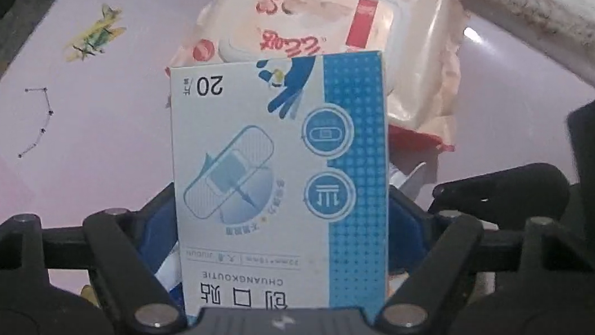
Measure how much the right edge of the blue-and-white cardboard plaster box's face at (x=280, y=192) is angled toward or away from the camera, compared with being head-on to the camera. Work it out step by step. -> Normal (right, down, forward): [-0.20, -0.01, -0.98]
Result: toward the camera by 14°
